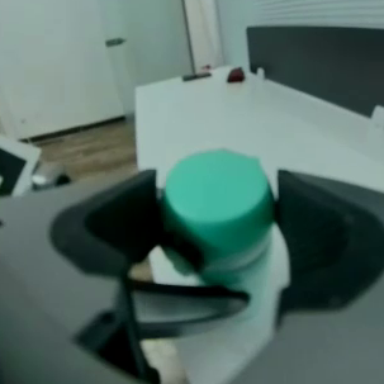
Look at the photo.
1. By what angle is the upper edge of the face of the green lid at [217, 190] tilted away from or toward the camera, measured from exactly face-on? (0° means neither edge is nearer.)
away by 34°
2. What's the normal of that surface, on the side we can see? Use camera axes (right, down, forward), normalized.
(-0.09, -0.56, -0.82)
